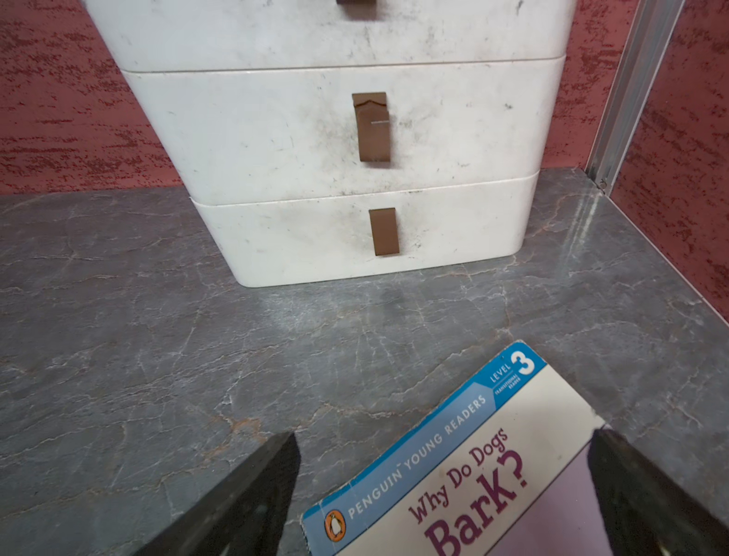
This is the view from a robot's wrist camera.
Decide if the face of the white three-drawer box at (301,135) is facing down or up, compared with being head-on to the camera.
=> down
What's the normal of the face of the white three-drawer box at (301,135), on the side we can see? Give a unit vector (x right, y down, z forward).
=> [0.01, 0.67, -0.74]
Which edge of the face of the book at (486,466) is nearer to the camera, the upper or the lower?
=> lower
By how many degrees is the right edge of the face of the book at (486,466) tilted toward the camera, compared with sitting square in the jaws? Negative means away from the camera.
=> 6
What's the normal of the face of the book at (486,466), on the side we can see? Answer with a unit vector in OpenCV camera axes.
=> [-0.28, -0.62, -0.74]
